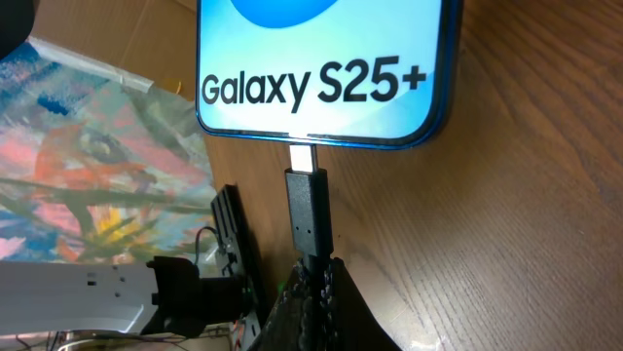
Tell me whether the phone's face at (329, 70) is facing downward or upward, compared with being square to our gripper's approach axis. Up.
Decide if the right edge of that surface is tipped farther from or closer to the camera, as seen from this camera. Closer.
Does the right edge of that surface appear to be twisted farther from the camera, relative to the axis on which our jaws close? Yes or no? No.
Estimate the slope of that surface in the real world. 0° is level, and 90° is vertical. 16°.
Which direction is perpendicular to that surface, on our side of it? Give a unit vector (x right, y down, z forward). (-0.57, 0.02, -0.82)
